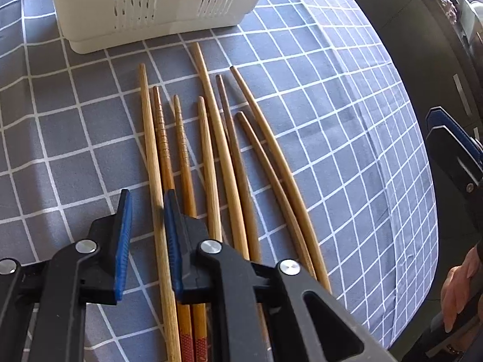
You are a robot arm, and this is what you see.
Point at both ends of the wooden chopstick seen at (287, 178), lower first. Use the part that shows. (325, 294) and (231, 67)
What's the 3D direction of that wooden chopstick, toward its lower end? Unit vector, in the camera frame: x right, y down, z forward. [0.41, 0.91, 0.07]
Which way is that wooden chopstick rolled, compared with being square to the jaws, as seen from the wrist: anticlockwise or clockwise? anticlockwise
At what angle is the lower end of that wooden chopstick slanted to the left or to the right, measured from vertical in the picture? to the right by 22°
